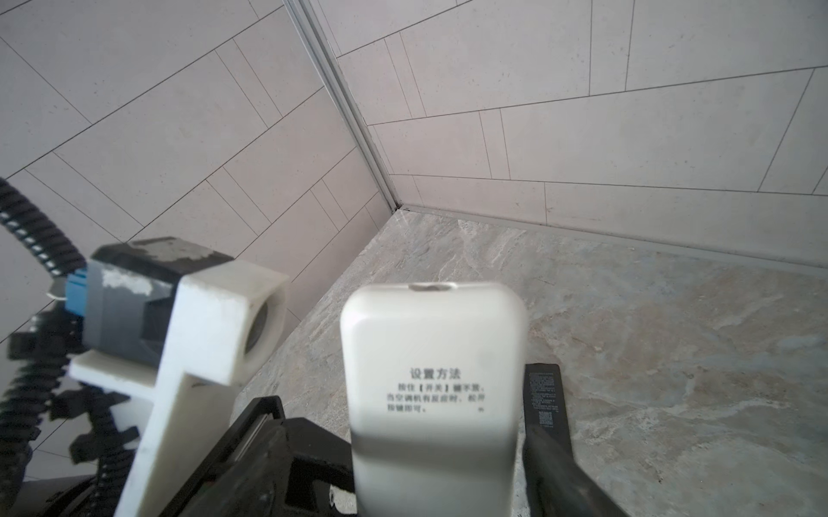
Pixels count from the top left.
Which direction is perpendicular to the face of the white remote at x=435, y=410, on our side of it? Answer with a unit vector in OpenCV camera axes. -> (-0.02, 0.22, -0.98)
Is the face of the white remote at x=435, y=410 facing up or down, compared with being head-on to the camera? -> down
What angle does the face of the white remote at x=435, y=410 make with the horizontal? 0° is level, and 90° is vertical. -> 62 deg
